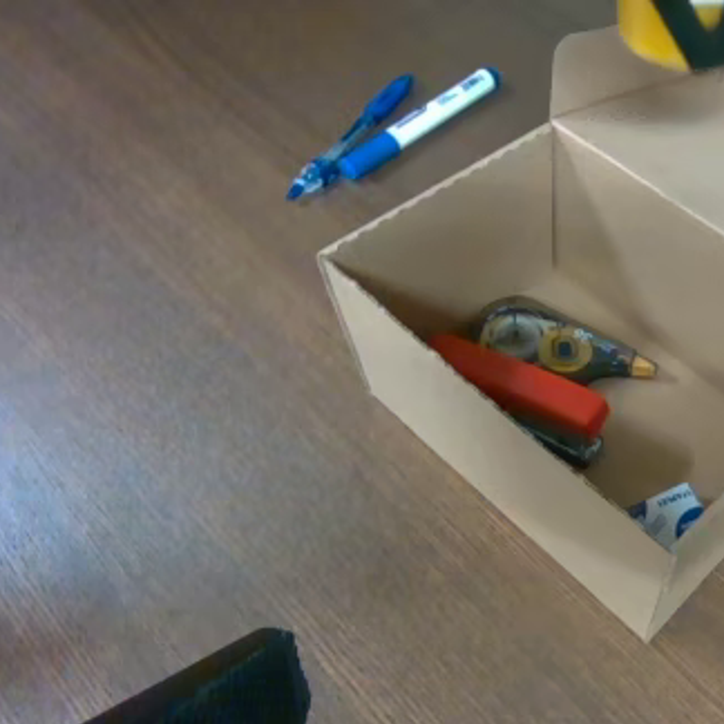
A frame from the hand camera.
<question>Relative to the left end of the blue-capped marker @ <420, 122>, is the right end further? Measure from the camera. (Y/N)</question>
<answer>Y</answer>
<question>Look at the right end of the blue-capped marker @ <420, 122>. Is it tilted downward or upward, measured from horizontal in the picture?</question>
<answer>up</answer>
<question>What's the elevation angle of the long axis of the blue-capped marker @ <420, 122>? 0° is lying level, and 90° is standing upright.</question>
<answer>1 degree</answer>
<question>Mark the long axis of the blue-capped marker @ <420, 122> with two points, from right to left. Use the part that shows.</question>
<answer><498, 72> and <342, 173></answer>
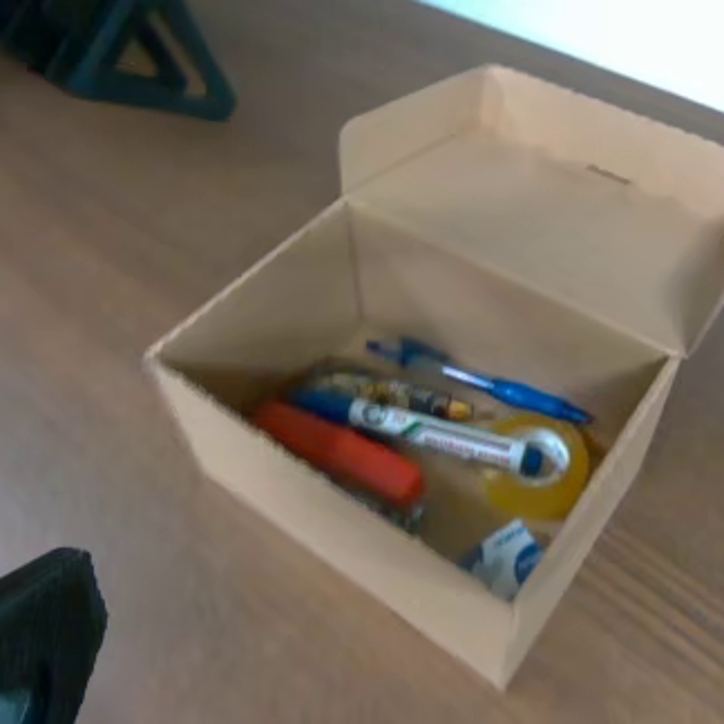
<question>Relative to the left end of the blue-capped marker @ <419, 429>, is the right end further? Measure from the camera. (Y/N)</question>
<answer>N</answer>
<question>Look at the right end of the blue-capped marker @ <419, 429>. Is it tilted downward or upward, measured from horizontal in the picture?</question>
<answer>down</answer>
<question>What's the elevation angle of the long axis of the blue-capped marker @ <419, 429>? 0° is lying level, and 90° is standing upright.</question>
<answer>2 degrees</answer>
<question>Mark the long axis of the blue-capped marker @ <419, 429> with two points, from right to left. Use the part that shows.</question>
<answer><545, 464> and <293, 393></answer>
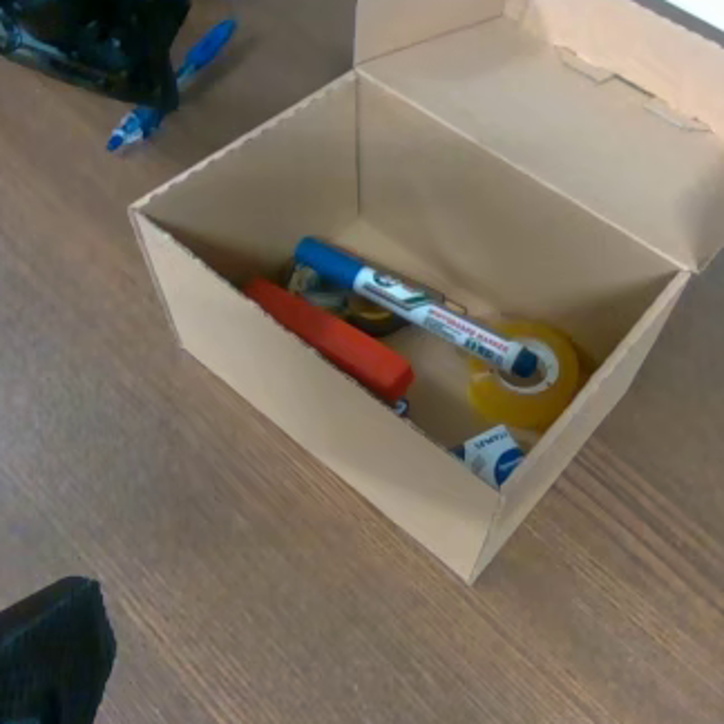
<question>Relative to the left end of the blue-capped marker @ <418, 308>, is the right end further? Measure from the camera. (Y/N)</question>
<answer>N</answer>
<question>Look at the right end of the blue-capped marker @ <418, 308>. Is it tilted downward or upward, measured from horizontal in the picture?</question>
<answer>down</answer>
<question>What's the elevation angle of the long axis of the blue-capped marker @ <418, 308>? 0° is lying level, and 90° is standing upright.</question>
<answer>3 degrees</answer>
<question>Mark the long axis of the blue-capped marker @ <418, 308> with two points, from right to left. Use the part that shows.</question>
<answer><536, 370> and <297, 245></answer>
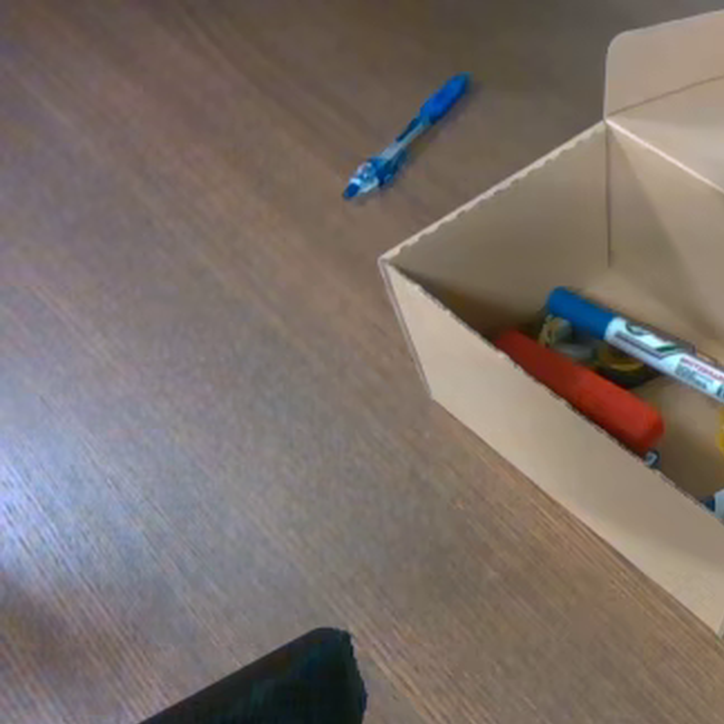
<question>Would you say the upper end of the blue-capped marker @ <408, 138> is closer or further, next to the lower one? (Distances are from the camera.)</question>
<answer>further</answer>
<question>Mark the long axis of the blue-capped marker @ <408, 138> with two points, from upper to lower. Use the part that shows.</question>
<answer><466, 75> and <349, 201></answer>
